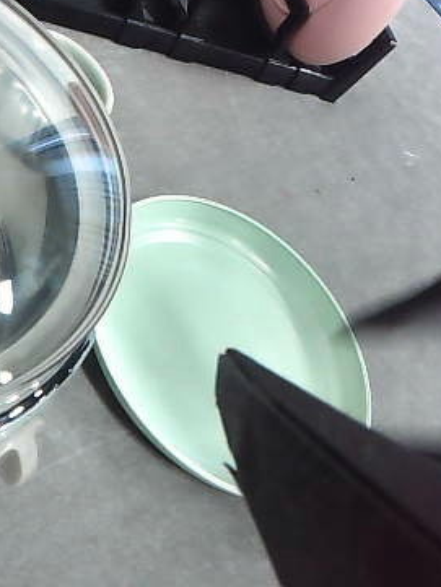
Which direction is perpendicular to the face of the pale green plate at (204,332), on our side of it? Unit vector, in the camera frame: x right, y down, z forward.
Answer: x=0.58, y=-0.48, z=-0.65
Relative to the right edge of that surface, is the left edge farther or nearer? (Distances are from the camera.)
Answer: nearer
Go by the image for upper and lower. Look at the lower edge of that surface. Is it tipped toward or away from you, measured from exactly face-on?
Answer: toward
